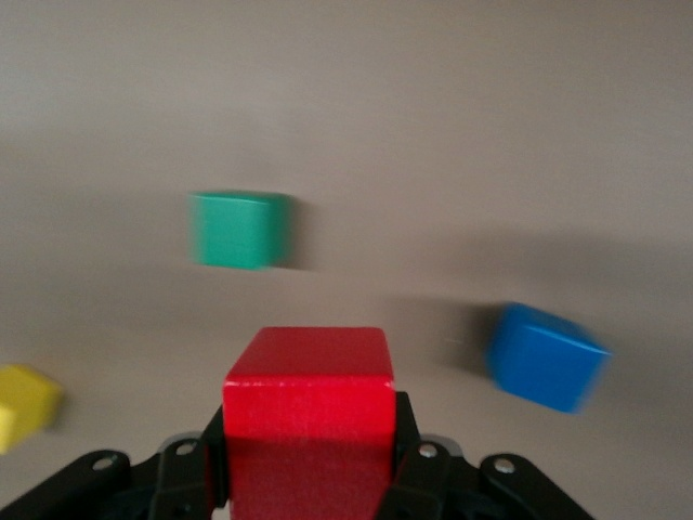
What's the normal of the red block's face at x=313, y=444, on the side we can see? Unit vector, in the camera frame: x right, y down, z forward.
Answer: [-0.02, 0.13, -0.99]
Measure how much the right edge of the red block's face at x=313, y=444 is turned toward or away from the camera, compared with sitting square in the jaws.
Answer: 1° toward the camera
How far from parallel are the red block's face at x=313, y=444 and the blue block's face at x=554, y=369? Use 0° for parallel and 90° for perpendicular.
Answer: 10°
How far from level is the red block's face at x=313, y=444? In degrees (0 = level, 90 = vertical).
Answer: 10°
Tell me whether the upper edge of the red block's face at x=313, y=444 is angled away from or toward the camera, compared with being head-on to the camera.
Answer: Toward the camera
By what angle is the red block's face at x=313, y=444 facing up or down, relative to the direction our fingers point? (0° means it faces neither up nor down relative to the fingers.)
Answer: 1° down
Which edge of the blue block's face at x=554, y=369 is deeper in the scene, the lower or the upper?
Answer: The lower edge
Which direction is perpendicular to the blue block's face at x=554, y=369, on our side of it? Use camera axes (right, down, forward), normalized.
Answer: [-0.19, 0.18, -0.97]
